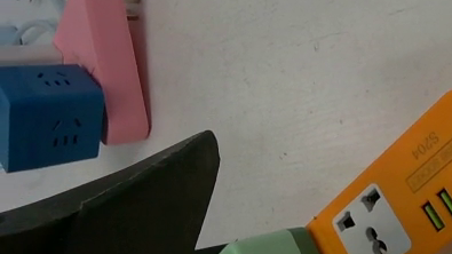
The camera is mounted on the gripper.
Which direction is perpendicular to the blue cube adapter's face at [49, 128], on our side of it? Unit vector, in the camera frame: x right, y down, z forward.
[0.54, 0.44, -0.72]
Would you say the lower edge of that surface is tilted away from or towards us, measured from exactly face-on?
away from us
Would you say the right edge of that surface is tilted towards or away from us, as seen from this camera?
away from us
